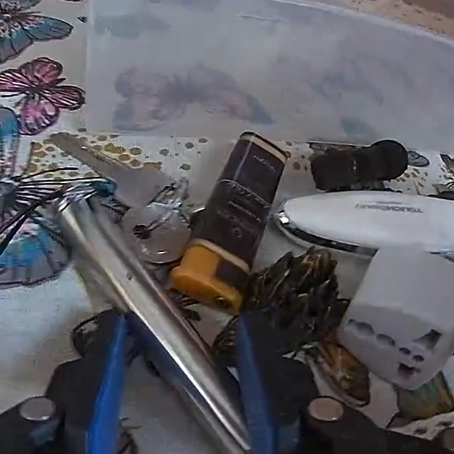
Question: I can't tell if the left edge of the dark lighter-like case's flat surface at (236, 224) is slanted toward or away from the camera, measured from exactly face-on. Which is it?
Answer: Toward

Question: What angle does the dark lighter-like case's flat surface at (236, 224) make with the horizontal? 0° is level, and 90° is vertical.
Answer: 13°

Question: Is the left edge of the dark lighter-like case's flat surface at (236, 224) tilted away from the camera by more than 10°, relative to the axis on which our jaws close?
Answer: No

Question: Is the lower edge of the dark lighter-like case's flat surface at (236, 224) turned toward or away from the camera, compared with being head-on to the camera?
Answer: Toward

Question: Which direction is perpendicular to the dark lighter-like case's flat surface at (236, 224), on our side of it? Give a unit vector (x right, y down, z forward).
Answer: (0.44, -0.51, -0.74)

